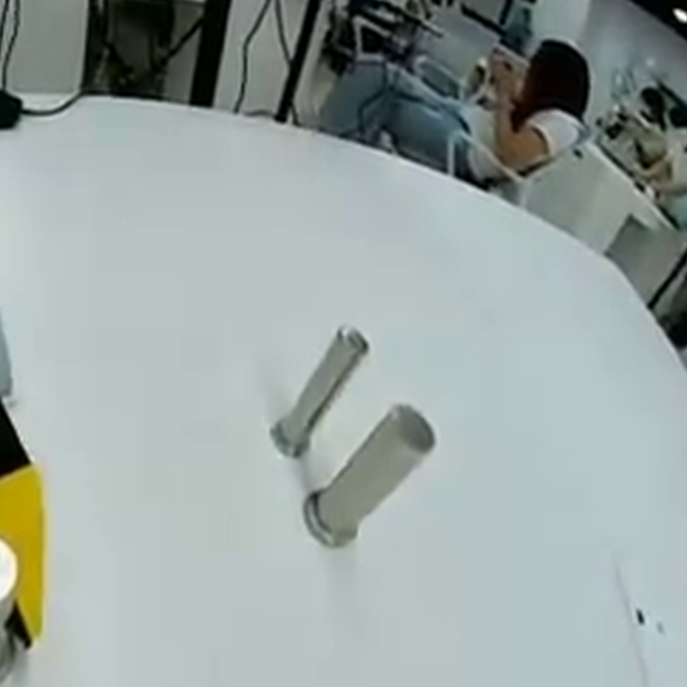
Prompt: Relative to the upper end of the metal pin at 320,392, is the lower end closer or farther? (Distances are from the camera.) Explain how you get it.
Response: Ends: lower 280,450; upper 358,332
Axis, upper to lower (right, down, forward): x=-0.48, y=0.69, z=0.54
Result: farther

